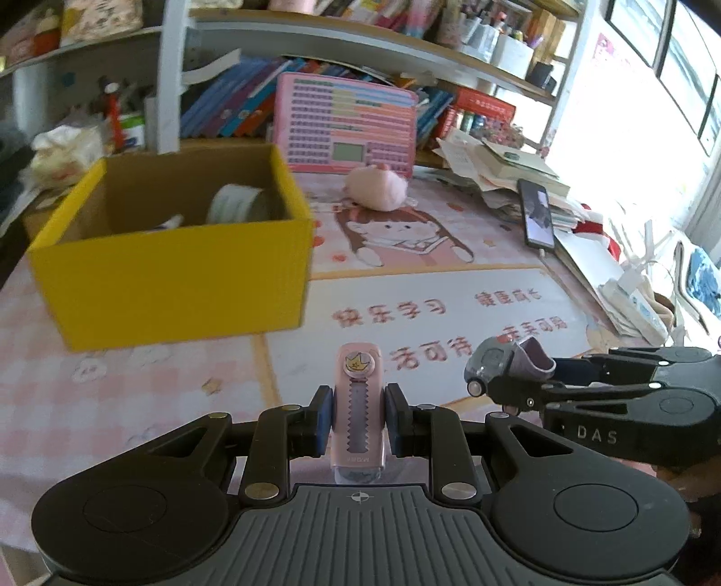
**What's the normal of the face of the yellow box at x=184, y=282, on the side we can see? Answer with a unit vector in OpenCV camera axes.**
[0.34, 0.65, -0.68]

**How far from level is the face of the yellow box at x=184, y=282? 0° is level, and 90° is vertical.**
90 degrees

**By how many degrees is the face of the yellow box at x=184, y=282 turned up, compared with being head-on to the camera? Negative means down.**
-39

